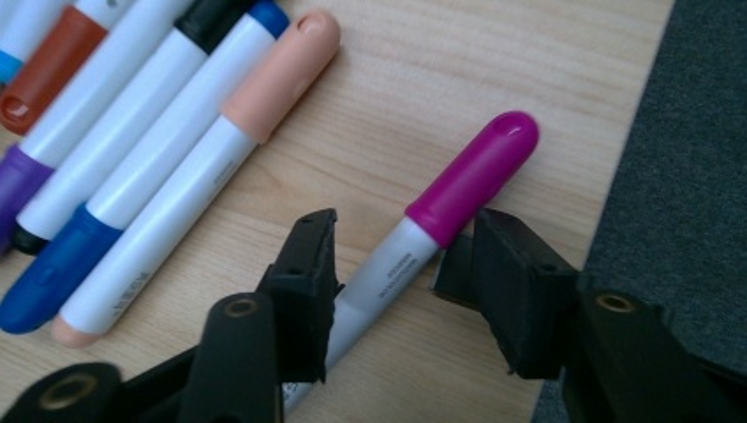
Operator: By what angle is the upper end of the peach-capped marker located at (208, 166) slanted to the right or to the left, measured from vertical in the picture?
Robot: Right by 39 deg
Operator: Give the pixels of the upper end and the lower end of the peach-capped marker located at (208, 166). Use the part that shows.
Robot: (331, 16) and (64, 344)
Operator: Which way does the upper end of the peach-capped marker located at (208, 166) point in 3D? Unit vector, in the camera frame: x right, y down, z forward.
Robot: (0.63, -0.78, 0.00)
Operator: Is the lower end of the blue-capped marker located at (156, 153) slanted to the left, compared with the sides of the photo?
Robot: Yes
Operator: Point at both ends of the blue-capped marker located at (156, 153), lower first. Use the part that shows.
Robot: (9, 332) and (277, 5)
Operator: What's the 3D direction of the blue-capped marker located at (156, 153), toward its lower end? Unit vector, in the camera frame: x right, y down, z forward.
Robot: (-0.62, 0.79, -0.04)
